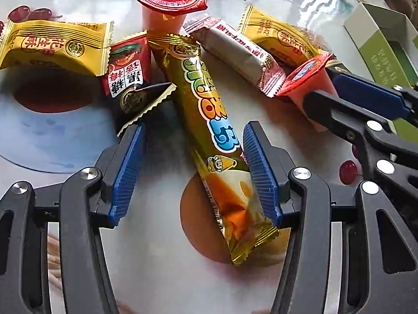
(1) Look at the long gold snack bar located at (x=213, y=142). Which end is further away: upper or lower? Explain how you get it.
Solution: Ends: lower (x=255, y=257); upper (x=171, y=24)
Axis, upper to lower (right, down, forward): [0.33, 0.94, -0.10]
Result: the upper end
